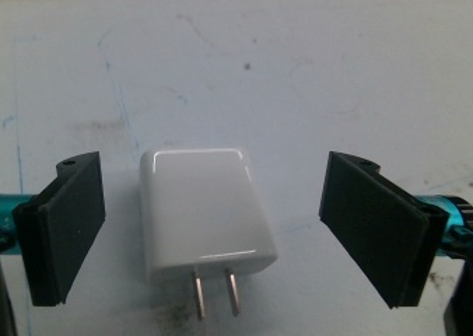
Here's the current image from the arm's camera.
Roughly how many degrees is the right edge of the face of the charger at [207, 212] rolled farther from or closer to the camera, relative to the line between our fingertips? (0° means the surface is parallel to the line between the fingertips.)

Farther by 7 degrees.

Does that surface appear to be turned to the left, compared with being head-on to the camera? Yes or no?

No.

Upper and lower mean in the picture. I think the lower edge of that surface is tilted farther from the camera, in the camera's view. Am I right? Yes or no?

No.

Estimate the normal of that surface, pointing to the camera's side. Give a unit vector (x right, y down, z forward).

(0.26, -0.56, -0.79)

